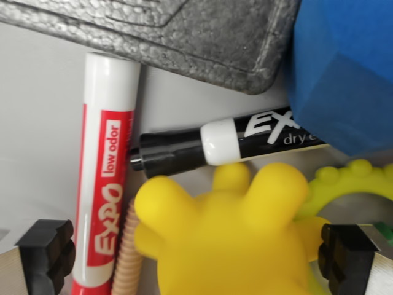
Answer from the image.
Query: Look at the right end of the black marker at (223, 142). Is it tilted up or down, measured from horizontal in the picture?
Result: up
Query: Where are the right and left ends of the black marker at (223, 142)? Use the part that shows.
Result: (320, 123) and (130, 160)
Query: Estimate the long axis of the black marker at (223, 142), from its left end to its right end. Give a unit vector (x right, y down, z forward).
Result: [0.97, -0.19, -0.12]
